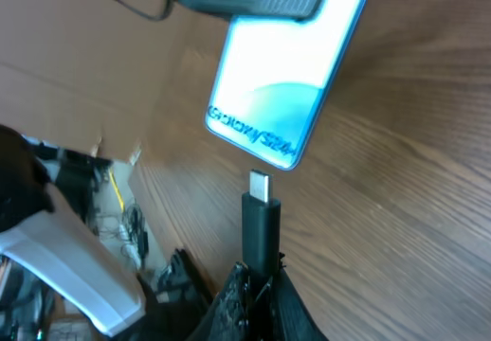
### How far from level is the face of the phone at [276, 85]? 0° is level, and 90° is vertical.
28°

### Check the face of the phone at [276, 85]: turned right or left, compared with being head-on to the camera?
Left

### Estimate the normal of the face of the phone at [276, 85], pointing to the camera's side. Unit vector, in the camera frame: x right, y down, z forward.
[-0.52, 0.16, -0.84]

